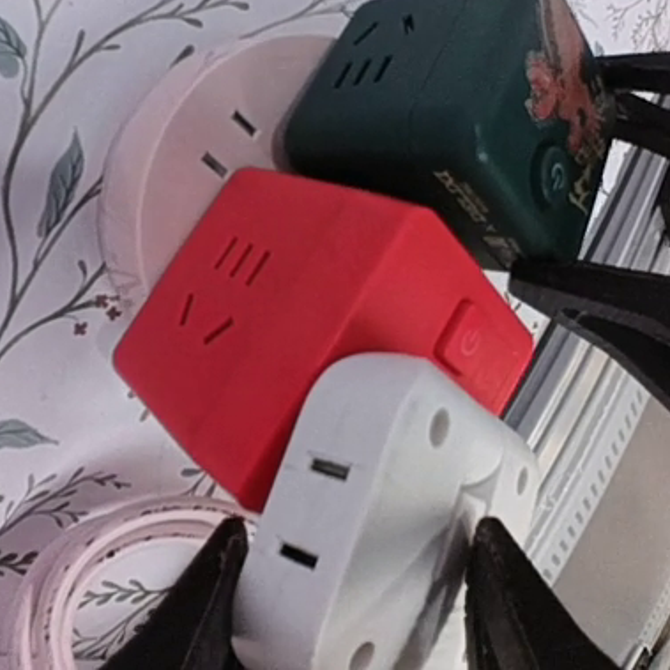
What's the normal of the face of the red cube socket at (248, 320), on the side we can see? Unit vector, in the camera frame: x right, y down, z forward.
x=-0.57, y=-0.39, z=-0.72
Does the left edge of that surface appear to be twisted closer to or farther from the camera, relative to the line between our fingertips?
farther from the camera
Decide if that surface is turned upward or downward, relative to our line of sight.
upward
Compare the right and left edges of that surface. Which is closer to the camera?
the right edge
